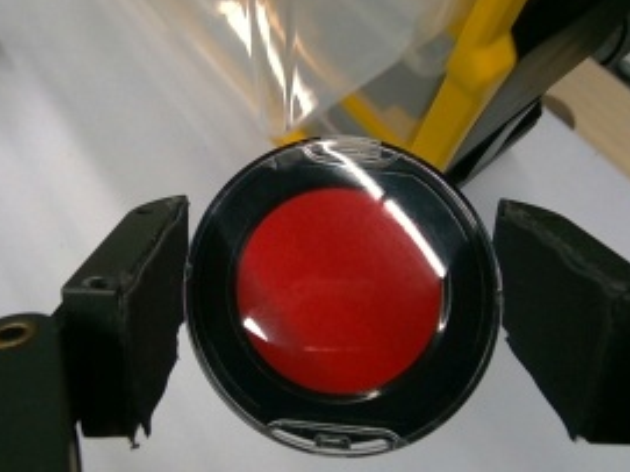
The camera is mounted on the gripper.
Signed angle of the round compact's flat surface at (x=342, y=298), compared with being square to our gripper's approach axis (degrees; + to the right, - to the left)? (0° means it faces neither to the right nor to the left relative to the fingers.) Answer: -2
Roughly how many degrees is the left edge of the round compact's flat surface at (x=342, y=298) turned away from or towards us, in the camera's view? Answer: 5° towards us
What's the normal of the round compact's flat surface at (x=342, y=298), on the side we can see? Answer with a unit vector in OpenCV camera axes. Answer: x=0.03, y=-0.20, z=-0.98
